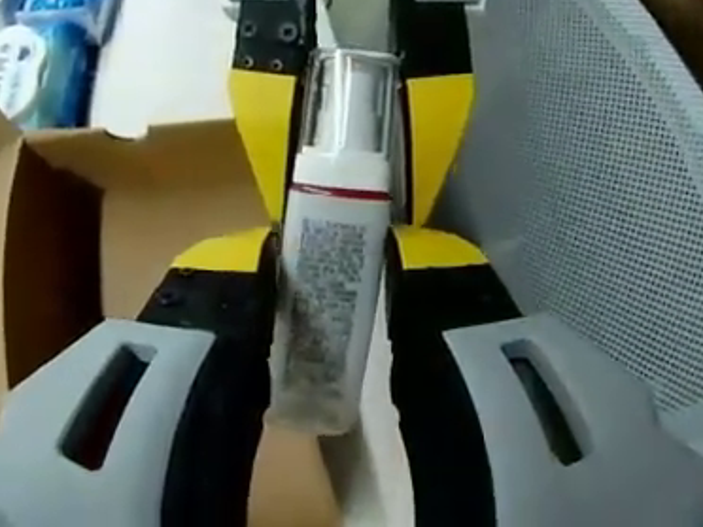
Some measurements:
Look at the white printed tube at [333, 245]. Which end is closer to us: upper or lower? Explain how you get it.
Ends: lower [308, 433]; upper [352, 50]
Axis, upper to lower (right, down, forward): x=-0.10, y=0.98, z=0.18
Result: the upper end

